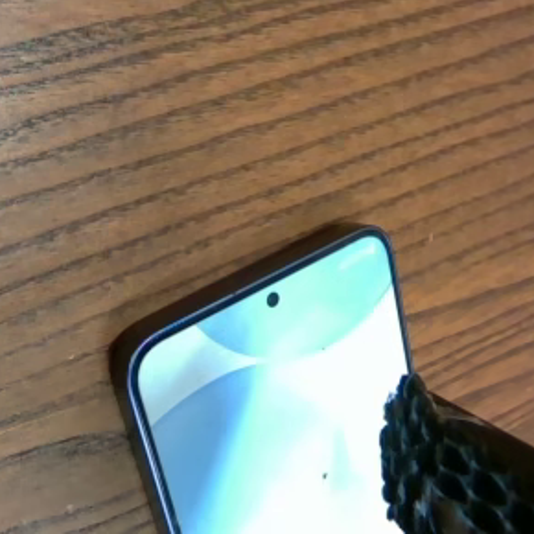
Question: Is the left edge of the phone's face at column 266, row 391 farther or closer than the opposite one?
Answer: closer

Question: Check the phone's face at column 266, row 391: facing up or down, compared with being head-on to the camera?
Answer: down

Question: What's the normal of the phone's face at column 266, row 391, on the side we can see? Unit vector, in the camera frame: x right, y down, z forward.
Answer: x=0.62, y=0.18, z=-0.76

